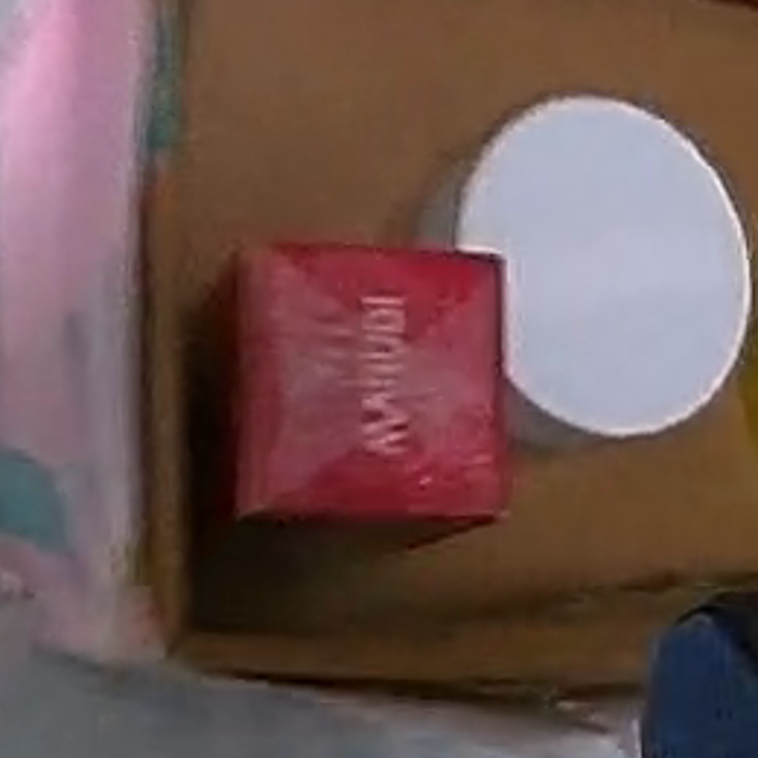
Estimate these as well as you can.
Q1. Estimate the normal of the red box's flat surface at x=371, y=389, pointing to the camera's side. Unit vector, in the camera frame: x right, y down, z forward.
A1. x=0.28, y=-0.16, z=-0.95

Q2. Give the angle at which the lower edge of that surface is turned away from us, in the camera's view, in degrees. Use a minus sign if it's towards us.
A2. -9

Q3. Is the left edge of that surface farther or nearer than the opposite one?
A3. Nearer.

